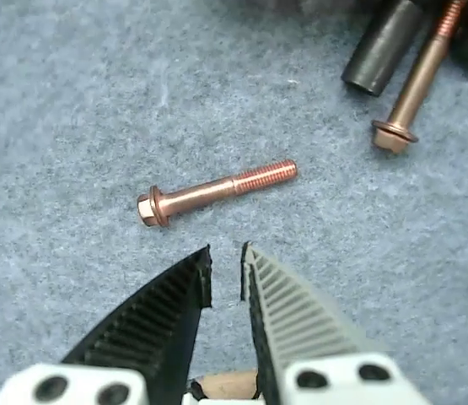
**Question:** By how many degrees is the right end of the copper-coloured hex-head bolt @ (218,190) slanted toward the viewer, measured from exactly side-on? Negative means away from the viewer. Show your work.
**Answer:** Ends: right (296,167); left (138,213)
Axis, left to right (right, down, forward): (0.96, -0.27, -0.08)
Result: 7

